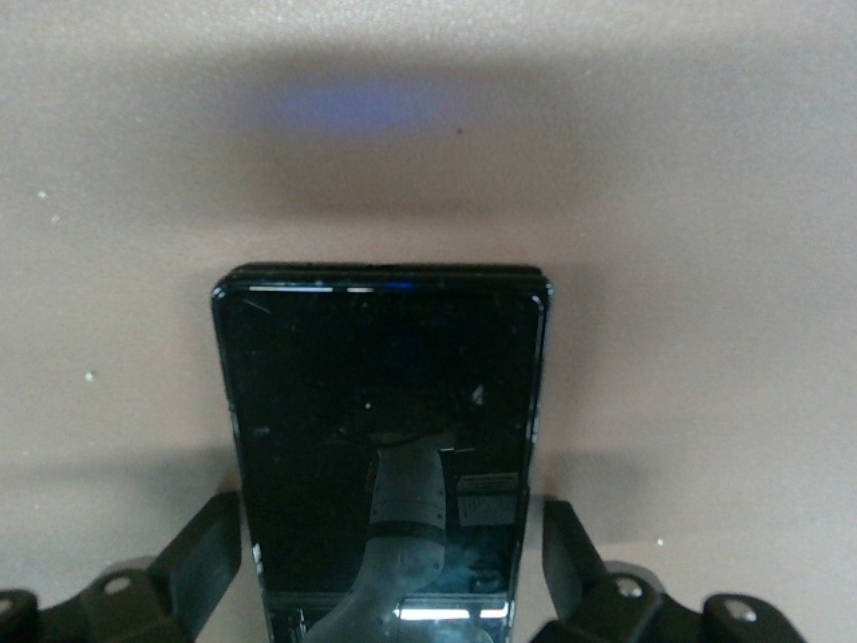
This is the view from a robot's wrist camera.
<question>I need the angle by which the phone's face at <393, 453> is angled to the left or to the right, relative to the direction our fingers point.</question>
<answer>0°</answer>
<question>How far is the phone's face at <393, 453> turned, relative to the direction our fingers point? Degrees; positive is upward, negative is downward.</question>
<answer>-16</answer>
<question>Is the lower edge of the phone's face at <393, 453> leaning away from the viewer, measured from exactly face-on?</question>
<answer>yep</answer>
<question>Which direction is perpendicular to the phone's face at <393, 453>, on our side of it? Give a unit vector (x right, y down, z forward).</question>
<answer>(0.00, 0.39, -0.92)</answer>
